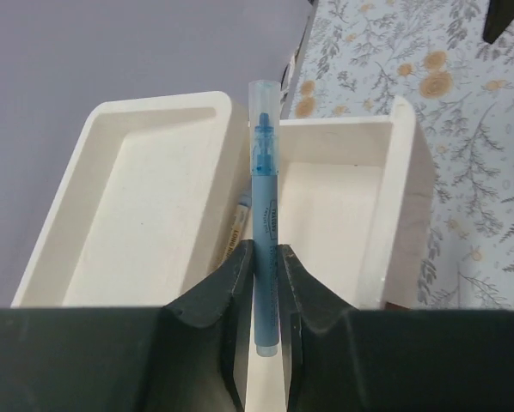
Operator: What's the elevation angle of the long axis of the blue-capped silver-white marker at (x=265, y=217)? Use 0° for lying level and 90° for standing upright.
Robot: 20°.
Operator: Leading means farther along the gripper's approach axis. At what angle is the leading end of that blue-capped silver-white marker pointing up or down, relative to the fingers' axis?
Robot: Up by 42°.
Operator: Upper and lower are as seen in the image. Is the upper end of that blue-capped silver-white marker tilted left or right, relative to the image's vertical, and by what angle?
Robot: 0°.
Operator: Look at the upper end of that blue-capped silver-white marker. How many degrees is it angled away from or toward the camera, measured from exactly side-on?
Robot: Toward by 4°.
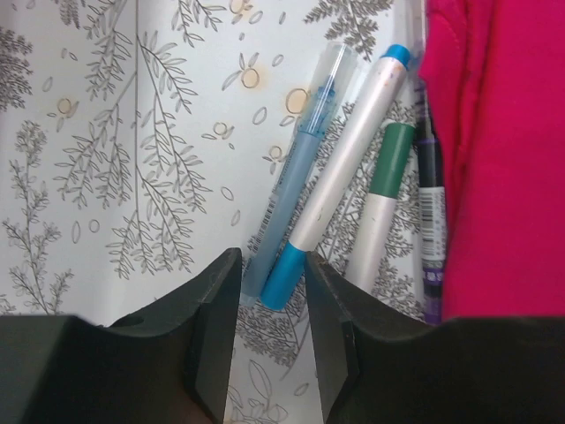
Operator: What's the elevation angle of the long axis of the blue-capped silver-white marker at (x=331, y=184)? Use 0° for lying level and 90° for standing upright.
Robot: 3°.
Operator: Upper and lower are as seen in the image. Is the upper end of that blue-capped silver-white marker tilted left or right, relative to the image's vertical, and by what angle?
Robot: Right by 27°.
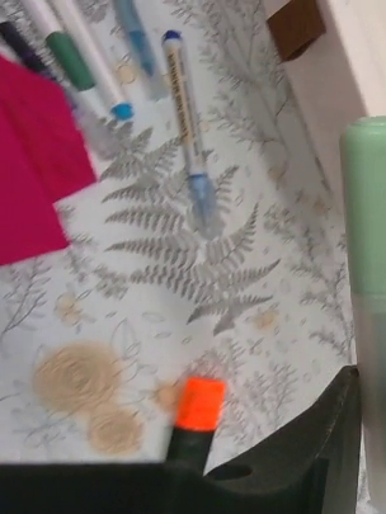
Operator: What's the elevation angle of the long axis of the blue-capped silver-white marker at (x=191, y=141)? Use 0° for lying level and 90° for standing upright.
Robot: 1°.
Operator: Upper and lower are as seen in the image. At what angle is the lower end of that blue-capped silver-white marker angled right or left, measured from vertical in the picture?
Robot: Right by 11°.
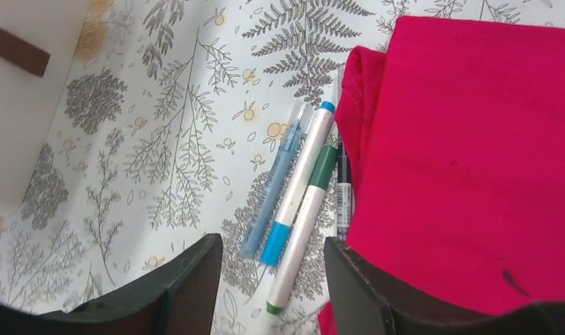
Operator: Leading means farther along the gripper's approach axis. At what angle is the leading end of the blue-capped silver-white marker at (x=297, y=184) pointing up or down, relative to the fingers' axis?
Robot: Up by 36°.
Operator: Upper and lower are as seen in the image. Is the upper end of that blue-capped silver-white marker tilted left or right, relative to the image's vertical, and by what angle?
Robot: Right by 21°.
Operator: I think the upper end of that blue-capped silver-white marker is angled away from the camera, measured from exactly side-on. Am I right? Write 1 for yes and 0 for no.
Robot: 1
